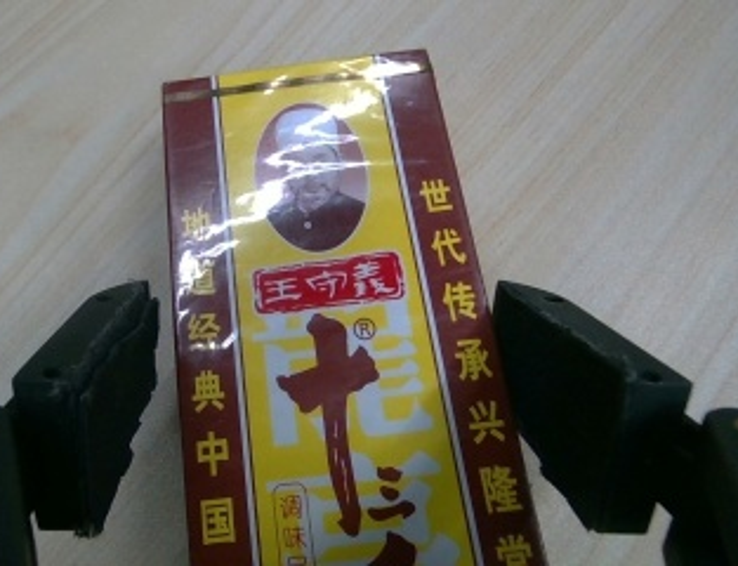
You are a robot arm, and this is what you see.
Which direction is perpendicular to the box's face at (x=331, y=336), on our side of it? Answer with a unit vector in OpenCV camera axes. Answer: (0.13, -0.26, -0.96)
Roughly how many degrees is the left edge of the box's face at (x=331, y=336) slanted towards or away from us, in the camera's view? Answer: 4 degrees towards
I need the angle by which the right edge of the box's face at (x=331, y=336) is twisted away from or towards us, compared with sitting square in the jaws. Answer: 3 degrees towards
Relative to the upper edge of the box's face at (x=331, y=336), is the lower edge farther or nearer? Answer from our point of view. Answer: Nearer
